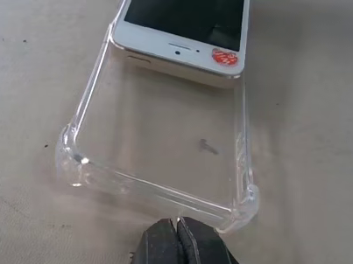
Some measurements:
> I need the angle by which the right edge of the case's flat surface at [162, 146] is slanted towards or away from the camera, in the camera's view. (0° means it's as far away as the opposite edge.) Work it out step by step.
Normal (right, down, forward): [0.22, -0.70, -0.69]
Result: away by 15 deg
